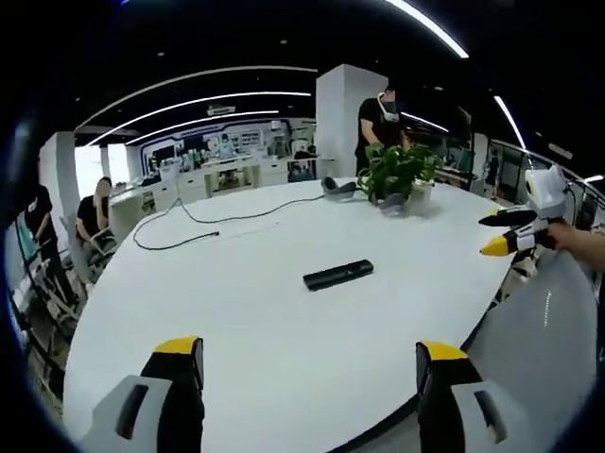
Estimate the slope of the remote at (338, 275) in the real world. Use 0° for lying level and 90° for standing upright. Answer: 1°
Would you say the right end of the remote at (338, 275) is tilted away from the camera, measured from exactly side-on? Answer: Yes
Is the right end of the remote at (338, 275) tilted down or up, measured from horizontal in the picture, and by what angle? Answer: 17° up
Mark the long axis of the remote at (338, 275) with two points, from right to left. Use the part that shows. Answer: (373, 264) and (304, 285)
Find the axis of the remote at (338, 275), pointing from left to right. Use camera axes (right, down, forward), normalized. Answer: (0.94, -0.18, 0.27)
